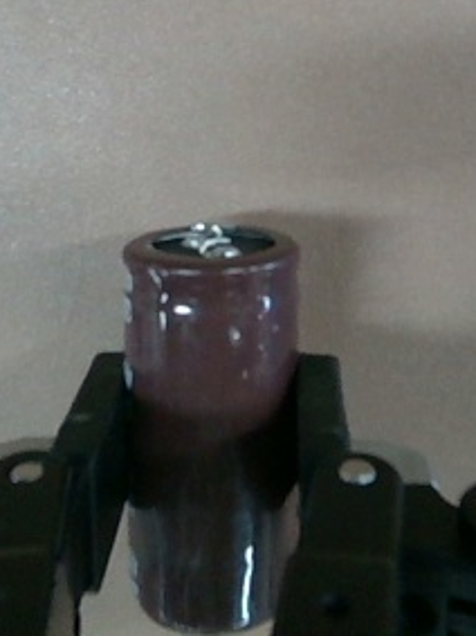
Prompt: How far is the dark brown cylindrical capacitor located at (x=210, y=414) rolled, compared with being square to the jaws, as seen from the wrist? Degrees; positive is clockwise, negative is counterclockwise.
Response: 2

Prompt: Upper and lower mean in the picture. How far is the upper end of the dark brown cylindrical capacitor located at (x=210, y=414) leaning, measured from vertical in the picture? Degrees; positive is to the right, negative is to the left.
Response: 0

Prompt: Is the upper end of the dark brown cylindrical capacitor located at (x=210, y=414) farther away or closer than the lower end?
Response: Closer.

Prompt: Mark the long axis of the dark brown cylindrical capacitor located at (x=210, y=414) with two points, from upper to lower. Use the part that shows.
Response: (x=210, y=225) and (x=210, y=630)

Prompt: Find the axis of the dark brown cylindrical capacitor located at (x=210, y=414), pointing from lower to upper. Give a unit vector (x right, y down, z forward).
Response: [0.00, -0.96, -0.29]

